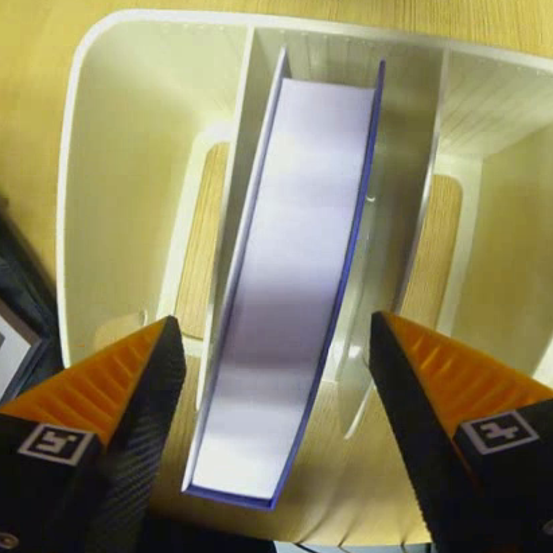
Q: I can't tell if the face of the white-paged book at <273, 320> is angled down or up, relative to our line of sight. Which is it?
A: Down.
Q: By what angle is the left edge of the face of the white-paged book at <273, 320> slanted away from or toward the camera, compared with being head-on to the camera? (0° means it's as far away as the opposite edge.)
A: 6 degrees away.
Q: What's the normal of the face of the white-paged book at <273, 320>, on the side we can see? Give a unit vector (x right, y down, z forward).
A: (-0.10, 0.12, -0.99)
